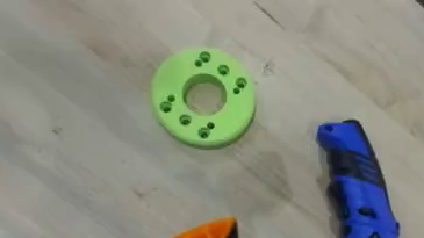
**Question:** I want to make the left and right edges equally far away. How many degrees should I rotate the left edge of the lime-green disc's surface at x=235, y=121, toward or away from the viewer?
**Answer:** Turn it away from the viewer by 3 deg.

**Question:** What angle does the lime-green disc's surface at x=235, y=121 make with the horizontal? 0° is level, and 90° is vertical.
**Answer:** 1 deg.

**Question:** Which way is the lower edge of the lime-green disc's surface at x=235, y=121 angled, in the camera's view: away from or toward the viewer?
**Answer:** Toward the viewer.

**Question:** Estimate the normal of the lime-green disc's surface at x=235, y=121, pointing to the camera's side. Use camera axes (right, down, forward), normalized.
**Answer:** [0.00, -0.27, -0.96]

